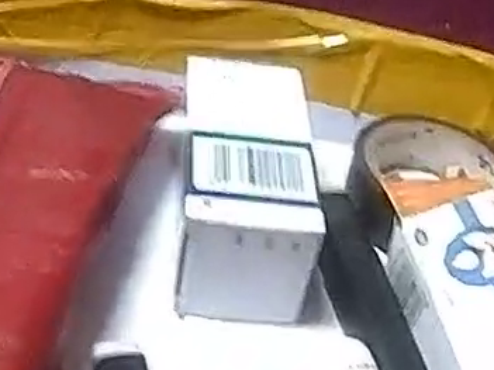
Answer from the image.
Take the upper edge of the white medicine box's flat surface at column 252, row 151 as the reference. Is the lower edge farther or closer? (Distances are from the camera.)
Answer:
closer
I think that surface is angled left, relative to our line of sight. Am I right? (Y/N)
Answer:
N
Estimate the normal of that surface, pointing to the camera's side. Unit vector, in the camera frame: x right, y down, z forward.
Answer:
x=0.17, y=-0.76, z=-0.63
